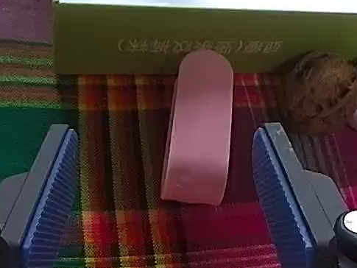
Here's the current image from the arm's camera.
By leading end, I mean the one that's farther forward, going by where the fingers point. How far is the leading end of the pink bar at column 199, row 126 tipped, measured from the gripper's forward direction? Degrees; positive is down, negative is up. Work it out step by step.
Ends: upper column 203, row 48; lower column 195, row 204
Axis, lower to upper (right, down, forward): x=0.06, y=-0.94, z=0.34
Fingers: x=-0.04, y=-0.50, z=0.87
Result: -41
